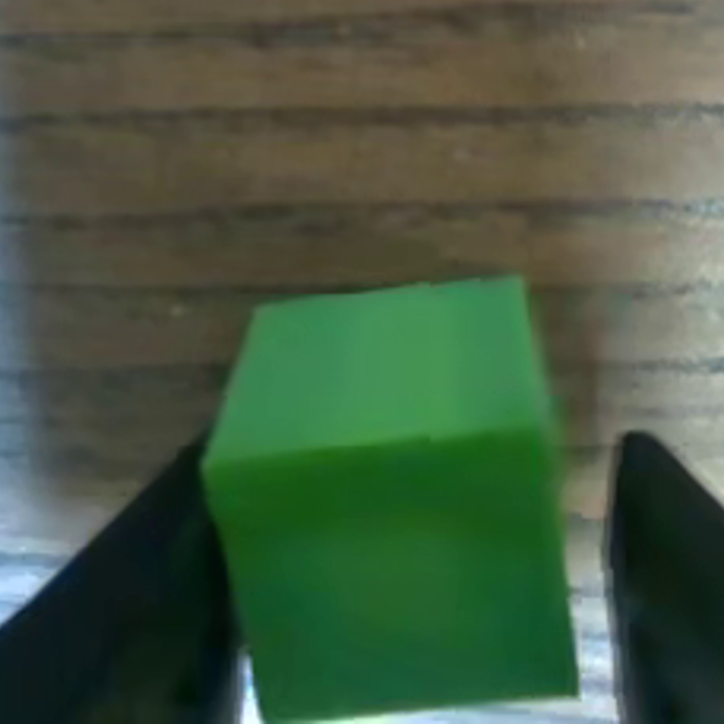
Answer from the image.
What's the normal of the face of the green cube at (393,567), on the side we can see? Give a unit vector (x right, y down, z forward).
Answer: (-0.02, 0.39, -0.92)
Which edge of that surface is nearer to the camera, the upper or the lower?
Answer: upper
